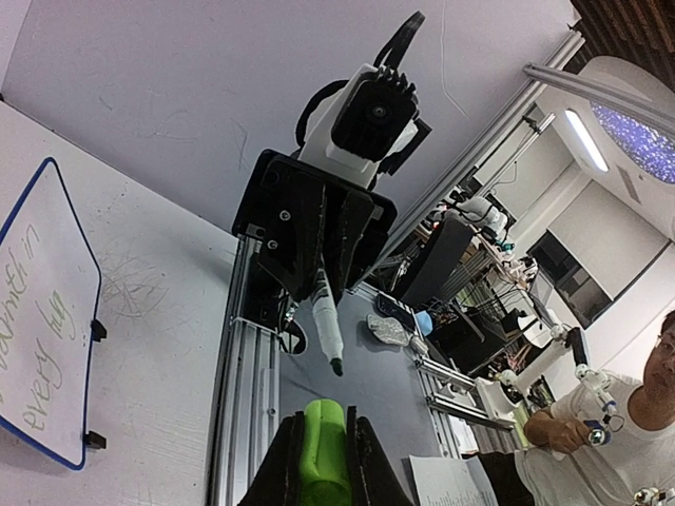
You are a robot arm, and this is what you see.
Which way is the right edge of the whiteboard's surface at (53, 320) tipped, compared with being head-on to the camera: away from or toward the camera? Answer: away
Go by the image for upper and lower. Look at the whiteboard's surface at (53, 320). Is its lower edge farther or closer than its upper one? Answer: closer
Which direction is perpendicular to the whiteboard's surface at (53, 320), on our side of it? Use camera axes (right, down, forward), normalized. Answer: x=0.94, y=-0.13, z=0.31
